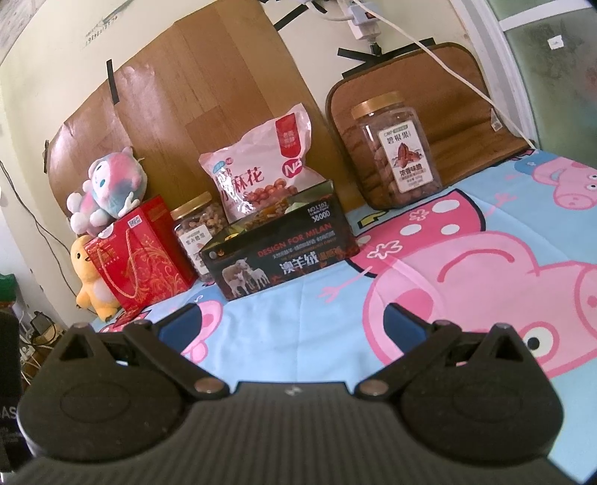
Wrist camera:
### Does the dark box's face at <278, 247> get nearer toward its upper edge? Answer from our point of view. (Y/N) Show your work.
Normal (right, down, forward): x=-0.09, y=0.36, z=-0.93
Result: Y

